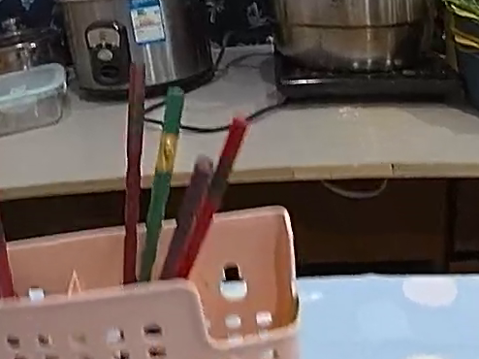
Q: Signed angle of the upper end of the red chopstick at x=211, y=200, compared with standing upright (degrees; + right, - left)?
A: 28
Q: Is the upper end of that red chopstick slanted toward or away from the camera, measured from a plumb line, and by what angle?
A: 3° away.
